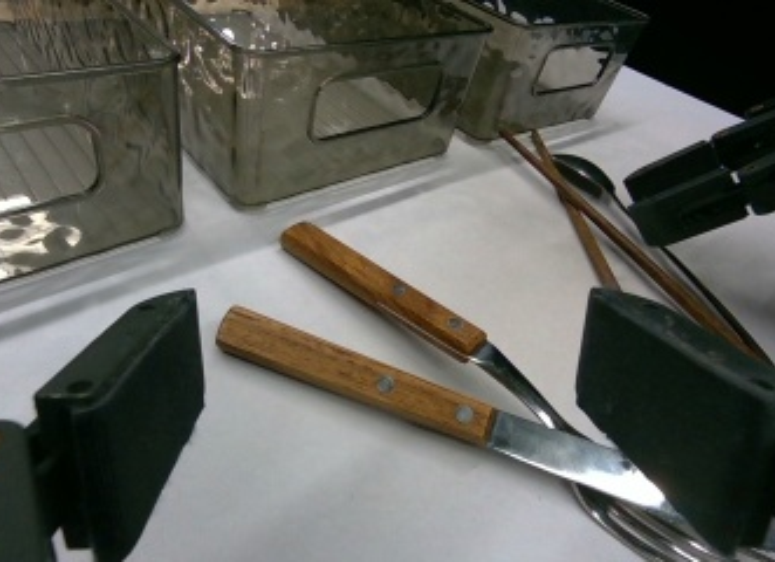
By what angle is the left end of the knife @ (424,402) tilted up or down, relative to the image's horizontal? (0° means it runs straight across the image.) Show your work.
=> Ends: left (221,323); right (668,496)
Result: 21 degrees up
